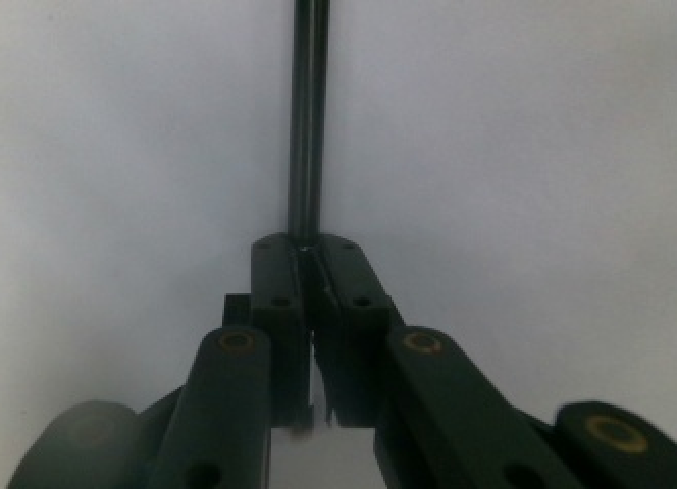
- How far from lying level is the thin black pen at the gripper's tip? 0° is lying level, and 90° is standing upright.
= 1°.
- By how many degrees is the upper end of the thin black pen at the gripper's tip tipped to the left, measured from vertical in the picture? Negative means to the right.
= -3
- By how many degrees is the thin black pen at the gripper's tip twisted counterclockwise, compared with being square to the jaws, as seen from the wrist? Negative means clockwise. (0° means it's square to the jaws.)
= -2
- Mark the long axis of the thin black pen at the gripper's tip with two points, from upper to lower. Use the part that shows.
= (313, 1) and (301, 239)
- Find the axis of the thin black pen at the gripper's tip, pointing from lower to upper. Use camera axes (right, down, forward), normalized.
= x=0.07, y=-0.98, z=-0.19
